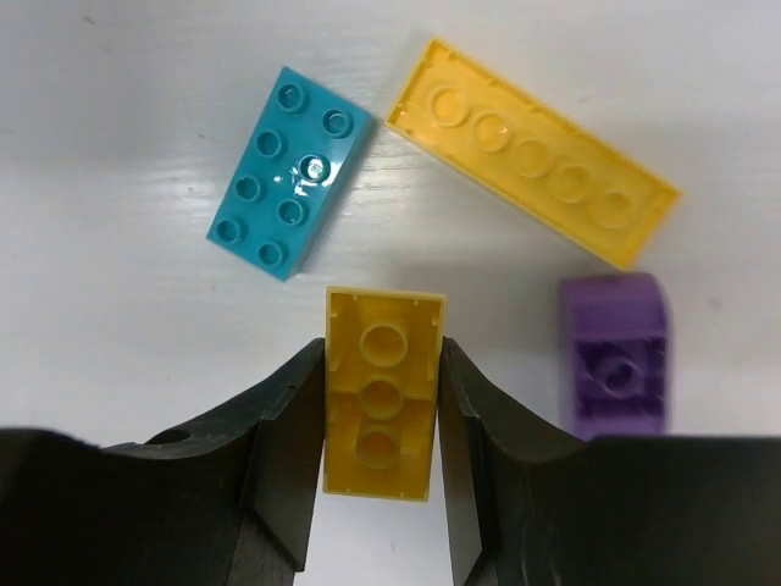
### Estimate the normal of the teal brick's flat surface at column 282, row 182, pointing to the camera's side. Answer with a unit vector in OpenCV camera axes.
(-0.09, 0.22, -0.97)

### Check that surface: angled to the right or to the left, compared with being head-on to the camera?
Left

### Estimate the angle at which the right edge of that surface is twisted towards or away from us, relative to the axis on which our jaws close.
Towards by 4 degrees

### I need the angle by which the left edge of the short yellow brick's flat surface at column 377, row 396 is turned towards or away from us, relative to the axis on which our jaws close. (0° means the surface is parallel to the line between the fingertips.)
Towards by 1 degree

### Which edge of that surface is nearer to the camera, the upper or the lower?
Upper

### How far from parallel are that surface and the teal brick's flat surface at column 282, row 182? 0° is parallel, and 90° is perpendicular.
7 degrees

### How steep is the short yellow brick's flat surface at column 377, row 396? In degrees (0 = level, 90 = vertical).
7 degrees

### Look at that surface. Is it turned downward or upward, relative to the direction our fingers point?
Up

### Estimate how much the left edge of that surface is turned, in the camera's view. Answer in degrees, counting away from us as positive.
2

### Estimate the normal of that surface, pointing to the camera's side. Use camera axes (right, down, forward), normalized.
(-0.01, 0.14, -0.99)

